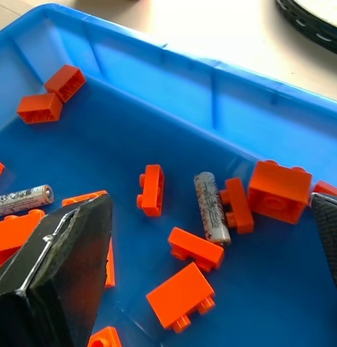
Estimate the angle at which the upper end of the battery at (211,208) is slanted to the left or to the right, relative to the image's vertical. left by 15 deg
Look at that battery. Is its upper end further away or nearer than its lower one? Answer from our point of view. further away
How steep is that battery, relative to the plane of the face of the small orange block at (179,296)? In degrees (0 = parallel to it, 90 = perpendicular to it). 0 deg
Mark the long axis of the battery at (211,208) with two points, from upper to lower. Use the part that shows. (201,172) and (221,246)
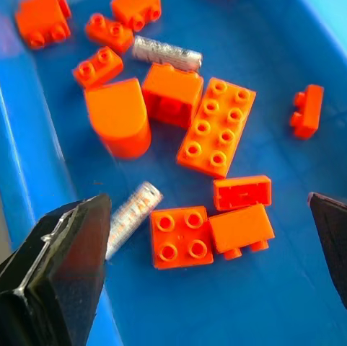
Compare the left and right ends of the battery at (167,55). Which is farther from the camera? left
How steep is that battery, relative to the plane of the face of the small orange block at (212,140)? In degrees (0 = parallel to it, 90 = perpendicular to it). 4 deg
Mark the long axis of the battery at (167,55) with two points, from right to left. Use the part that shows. (201,63) and (132,46)
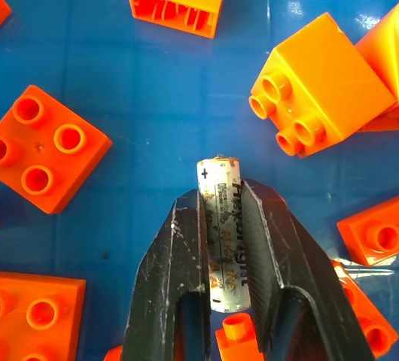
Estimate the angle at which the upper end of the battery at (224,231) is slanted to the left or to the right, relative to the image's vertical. left by 4 deg
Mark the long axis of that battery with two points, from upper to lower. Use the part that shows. (218,156) and (230,312)
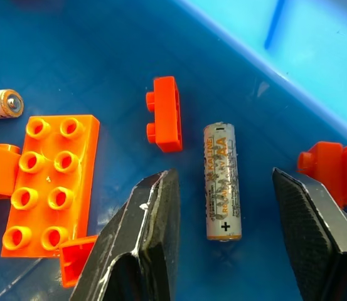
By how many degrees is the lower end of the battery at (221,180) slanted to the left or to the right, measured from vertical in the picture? right by 2 deg
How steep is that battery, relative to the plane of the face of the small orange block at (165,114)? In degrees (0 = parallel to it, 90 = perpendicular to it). 1 deg
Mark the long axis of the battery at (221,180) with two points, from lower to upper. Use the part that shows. (223,241) and (219,122)
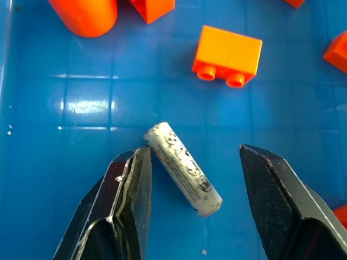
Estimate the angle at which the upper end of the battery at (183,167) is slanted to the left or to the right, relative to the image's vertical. left by 35 deg
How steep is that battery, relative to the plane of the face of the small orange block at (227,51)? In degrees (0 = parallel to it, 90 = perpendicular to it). 3 deg
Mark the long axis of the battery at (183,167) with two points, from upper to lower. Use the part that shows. (154,126) and (214,212)
